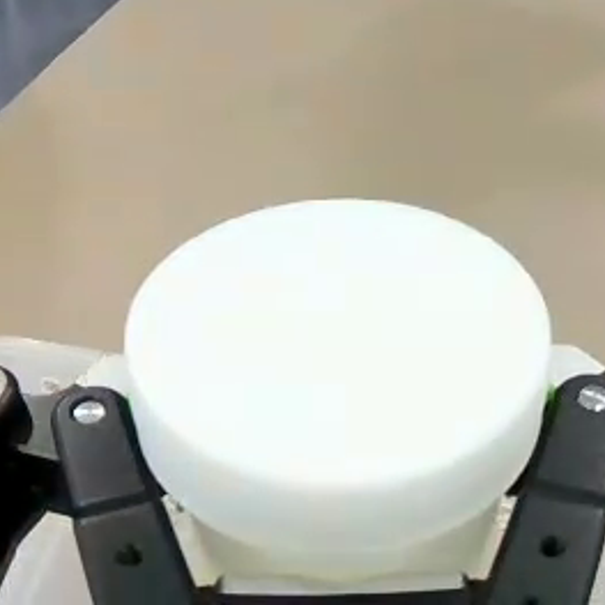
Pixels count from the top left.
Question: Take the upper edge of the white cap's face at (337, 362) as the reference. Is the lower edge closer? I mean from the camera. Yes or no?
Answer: Yes.

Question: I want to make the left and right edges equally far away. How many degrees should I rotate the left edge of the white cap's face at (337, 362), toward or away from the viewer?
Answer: Turn it 4 degrees toward the viewer.

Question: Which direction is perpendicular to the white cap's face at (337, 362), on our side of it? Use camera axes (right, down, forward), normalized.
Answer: x=-0.08, y=-0.72, z=-0.69

